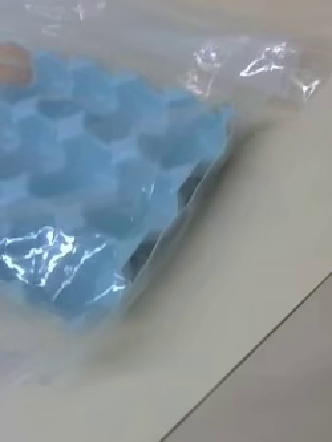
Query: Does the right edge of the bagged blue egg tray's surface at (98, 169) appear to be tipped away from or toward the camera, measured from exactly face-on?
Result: Toward
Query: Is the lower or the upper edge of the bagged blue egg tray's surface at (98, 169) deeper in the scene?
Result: Upper
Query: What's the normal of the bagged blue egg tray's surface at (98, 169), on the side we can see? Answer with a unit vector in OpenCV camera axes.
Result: x=-0.52, y=-0.45, z=-0.73
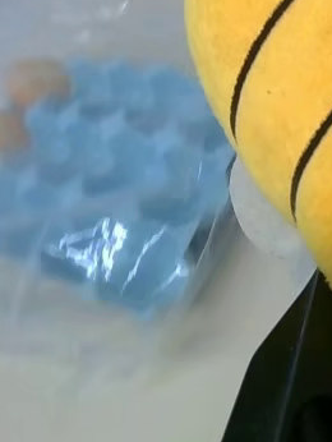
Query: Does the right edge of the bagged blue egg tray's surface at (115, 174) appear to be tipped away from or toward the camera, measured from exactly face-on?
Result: Toward
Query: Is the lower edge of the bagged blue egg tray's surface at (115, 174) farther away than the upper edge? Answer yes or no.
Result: No
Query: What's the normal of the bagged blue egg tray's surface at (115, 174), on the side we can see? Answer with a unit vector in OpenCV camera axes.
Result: x=-0.65, y=-0.39, z=-0.65
